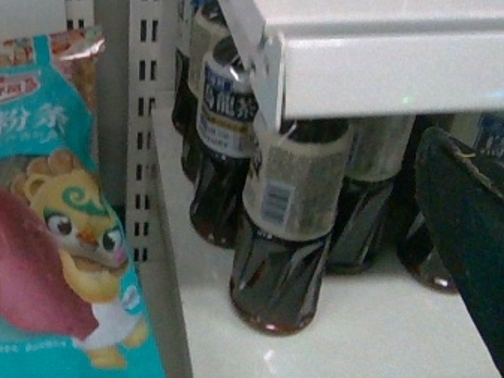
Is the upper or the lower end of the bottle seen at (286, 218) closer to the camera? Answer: Upper
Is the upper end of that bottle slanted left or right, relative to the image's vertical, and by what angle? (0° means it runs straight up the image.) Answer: Right by 7 degrees
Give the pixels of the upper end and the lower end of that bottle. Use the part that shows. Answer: (300, 111) and (271, 334)
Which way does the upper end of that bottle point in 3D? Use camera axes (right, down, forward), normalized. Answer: x=0.08, y=-0.74, z=-0.67
